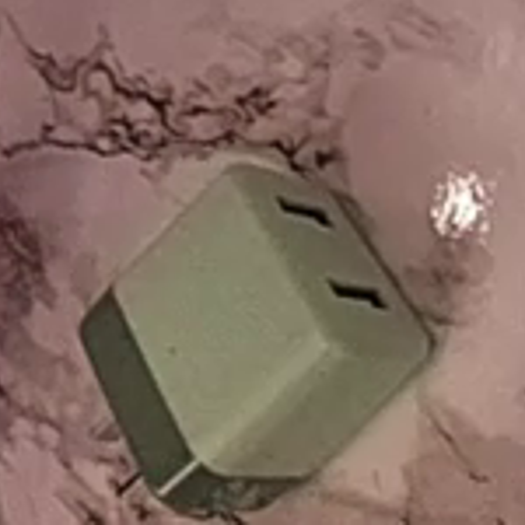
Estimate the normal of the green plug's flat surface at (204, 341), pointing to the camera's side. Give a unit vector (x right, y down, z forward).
[-0.65, -0.15, -0.74]
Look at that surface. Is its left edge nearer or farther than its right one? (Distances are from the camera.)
farther
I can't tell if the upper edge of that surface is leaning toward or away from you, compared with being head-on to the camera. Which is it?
away from me
